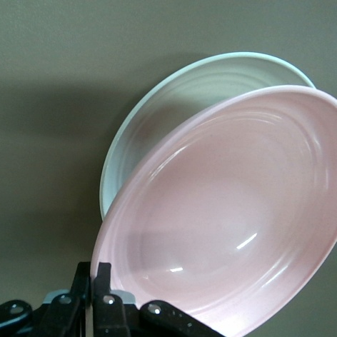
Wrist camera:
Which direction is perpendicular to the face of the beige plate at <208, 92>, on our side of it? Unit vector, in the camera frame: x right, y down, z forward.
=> [0.43, 0.43, -0.79]
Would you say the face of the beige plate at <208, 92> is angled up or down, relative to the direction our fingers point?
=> down
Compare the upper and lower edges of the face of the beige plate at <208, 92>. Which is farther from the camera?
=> lower
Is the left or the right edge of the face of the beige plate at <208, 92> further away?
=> right
